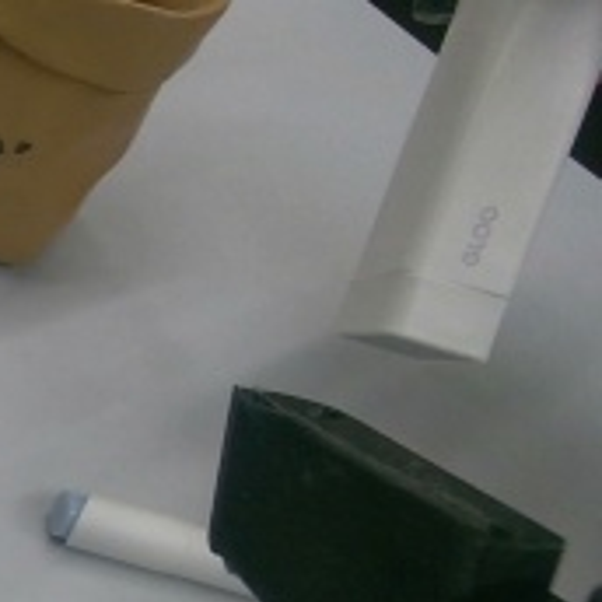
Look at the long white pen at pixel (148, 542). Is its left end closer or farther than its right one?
closer
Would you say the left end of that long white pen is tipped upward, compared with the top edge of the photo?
yep
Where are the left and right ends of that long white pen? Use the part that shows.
(51, 508) and (255, 580)
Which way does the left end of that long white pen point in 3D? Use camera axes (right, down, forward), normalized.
(-0.73, -0.39, -0.57)
